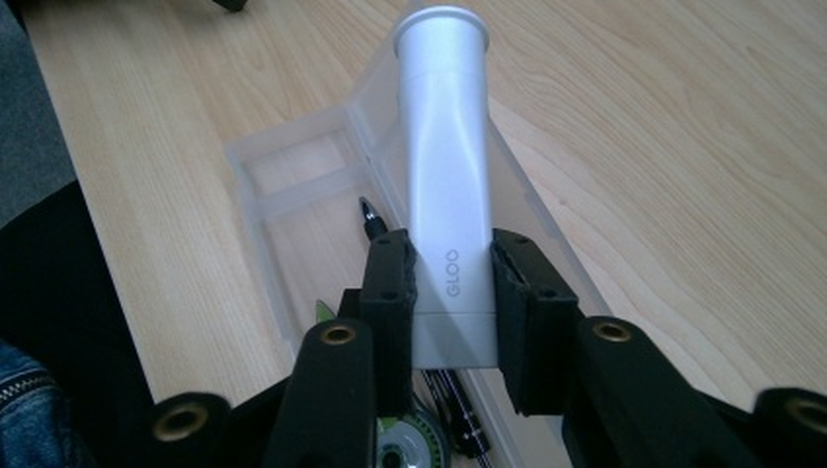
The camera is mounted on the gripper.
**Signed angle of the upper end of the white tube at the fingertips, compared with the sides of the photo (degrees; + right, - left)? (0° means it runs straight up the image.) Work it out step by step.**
Ends: upper 439,6; lower 459,367
Result: -3

